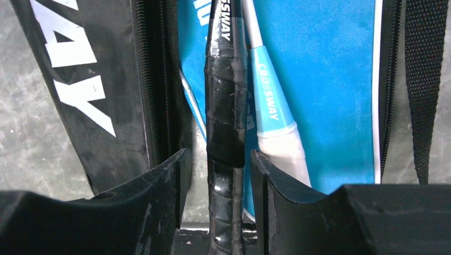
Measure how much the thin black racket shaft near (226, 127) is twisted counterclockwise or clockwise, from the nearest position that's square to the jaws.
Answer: clockwise by 1 degree
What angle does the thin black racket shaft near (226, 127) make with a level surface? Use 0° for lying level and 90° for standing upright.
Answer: 1 degree
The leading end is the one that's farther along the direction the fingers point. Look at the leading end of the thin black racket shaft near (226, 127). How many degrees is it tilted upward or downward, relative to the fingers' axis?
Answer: upward by 61 degrees
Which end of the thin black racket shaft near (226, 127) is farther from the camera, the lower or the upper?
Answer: the lower end
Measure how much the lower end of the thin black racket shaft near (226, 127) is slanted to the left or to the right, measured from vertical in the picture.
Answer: to the left by 1 degree
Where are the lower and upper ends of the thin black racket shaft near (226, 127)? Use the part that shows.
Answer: (225, 254) and (228, 0)
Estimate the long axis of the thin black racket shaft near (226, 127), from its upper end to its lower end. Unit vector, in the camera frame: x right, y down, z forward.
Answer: (-0.01, 0.93, 0.36)
